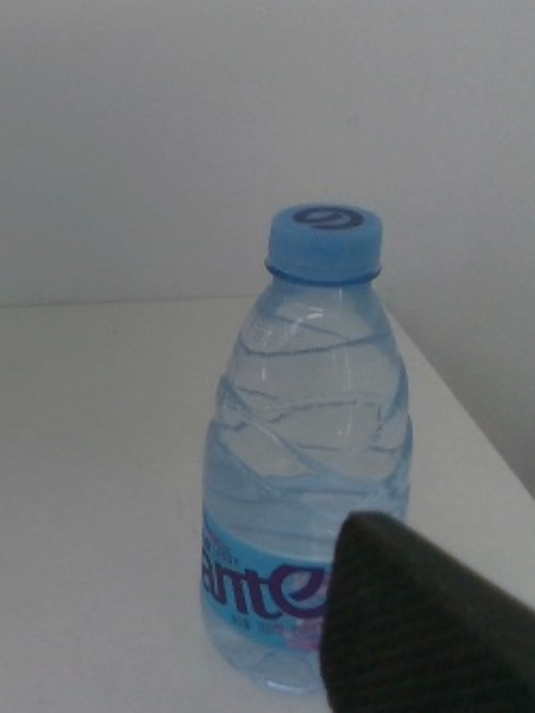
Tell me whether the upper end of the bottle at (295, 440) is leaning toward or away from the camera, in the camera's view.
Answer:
toward
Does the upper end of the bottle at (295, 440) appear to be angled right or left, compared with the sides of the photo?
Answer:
right
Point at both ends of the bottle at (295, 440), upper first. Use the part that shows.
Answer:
(348, 207) and (243, 679)
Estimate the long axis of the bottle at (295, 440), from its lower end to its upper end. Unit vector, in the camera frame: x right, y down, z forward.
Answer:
x=0.19, y=-0.93, z=-0.32
